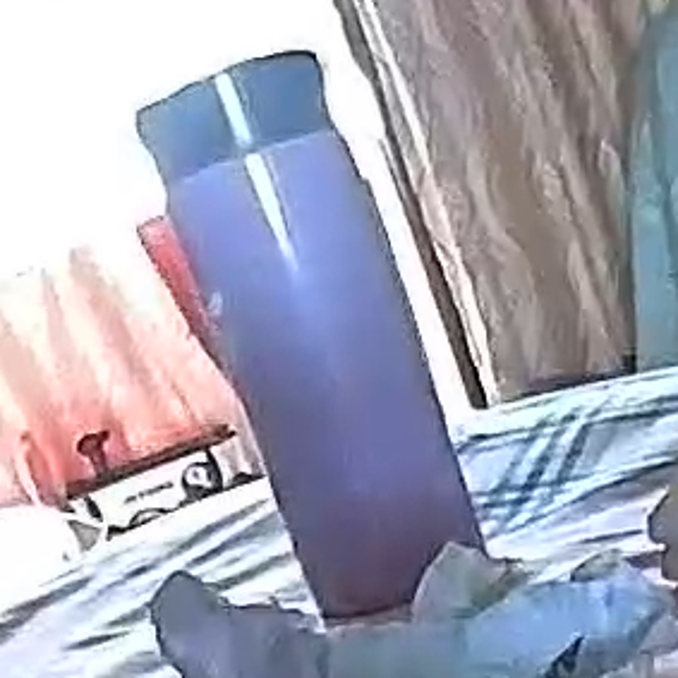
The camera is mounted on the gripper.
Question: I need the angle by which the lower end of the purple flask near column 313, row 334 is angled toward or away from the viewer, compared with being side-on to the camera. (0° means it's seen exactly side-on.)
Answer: 2° away

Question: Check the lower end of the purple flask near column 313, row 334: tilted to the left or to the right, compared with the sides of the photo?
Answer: Right

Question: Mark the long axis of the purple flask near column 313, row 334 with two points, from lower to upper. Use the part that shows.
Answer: column 414, row 602 and column 211, row 73

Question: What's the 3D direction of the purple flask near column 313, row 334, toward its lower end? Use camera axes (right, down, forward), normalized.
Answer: (0.34, 0.94, 0.04)

